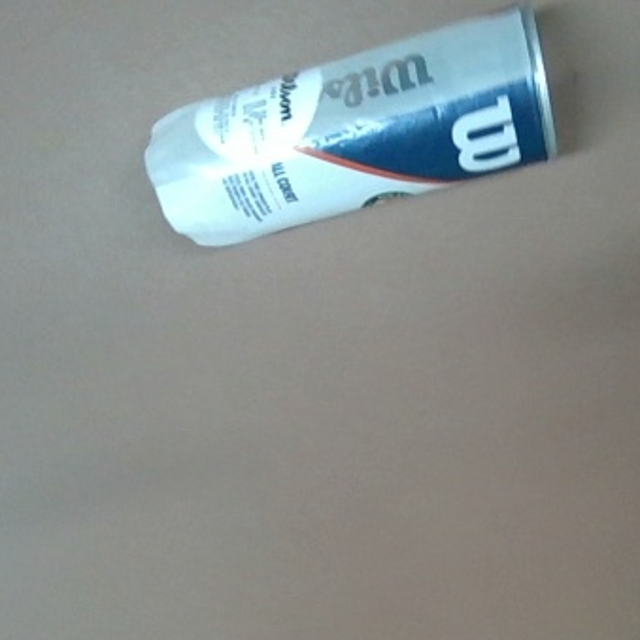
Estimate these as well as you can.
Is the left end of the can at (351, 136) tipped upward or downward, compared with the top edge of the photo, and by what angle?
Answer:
downward by 16 degrees
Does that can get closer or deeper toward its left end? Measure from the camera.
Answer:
deeper
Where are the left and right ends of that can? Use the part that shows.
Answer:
(157, 194) and (547, 80)
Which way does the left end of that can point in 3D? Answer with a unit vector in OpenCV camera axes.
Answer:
[-0.91, 0.22, 0.34]
